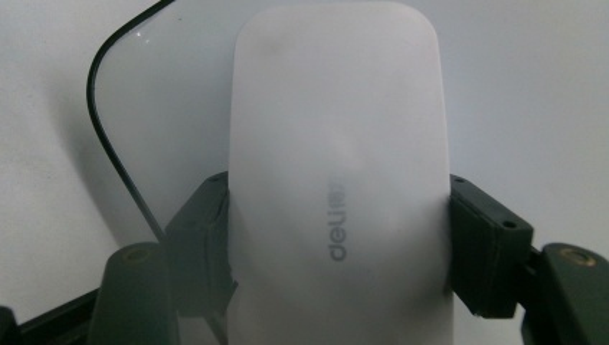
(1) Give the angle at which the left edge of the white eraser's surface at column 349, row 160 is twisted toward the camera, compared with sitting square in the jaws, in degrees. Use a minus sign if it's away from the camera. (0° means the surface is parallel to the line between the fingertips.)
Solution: 2
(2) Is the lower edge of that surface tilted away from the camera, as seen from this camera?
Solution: Nope.
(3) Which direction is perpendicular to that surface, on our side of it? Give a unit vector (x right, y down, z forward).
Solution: x=0.04, y=-0.17, z=-0.99
